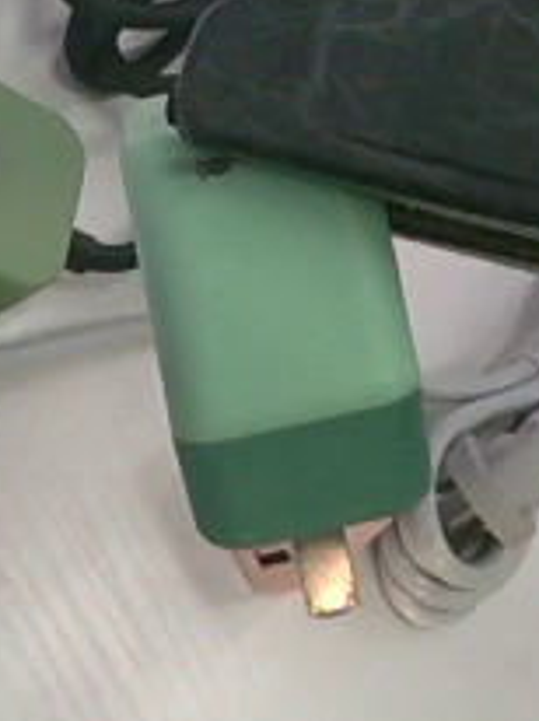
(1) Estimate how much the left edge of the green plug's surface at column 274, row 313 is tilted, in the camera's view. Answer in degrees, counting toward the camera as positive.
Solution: -1
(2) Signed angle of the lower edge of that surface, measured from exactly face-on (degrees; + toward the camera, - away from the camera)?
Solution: -5
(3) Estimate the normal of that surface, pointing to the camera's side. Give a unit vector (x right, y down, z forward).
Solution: x=-0.03, y=0.12, z=-0.99
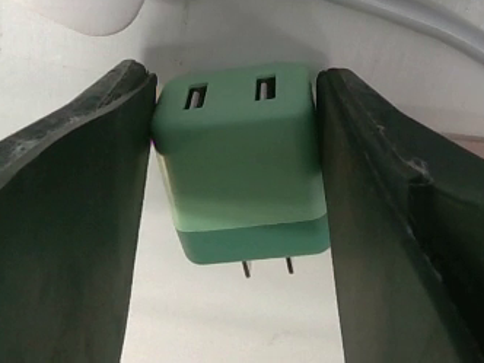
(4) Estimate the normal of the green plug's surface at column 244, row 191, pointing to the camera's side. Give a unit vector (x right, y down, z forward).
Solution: x=-0.07, y=0.64, z=-0.77
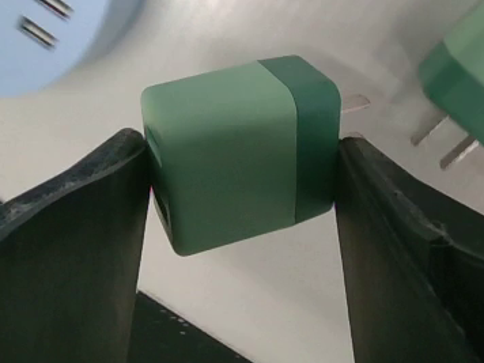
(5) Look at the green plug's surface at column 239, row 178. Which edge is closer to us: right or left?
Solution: left
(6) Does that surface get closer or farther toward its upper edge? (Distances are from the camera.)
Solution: closer
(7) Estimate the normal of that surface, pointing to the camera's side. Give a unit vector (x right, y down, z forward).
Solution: x=0.21, y=0.55, z=-0.81
